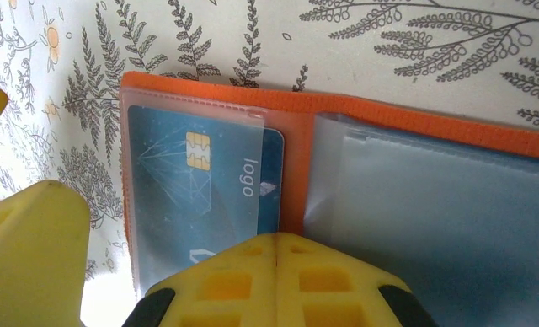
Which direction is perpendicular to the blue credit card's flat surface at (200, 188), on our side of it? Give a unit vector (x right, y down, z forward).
[-0.44, 0.33, -0.84]
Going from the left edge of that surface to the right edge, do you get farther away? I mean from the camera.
Nope
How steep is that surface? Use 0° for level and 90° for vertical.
10 degrees
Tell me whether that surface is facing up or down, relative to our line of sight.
Down
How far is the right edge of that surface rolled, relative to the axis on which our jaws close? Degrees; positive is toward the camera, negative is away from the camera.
26
